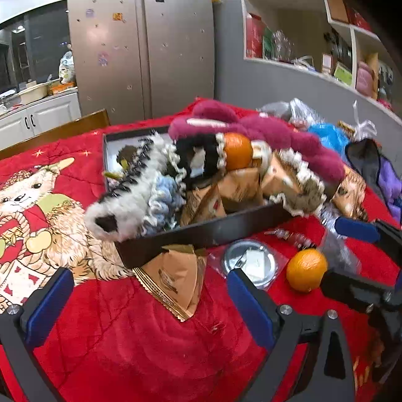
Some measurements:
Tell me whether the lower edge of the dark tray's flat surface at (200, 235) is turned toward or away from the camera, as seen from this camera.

Away

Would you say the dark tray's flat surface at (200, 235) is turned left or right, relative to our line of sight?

Right

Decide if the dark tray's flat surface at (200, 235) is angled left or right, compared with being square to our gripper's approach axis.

Right

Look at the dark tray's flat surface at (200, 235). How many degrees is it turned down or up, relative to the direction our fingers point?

29° down

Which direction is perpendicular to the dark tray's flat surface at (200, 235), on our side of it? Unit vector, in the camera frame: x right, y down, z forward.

[0.42, 0.64, -0.64]

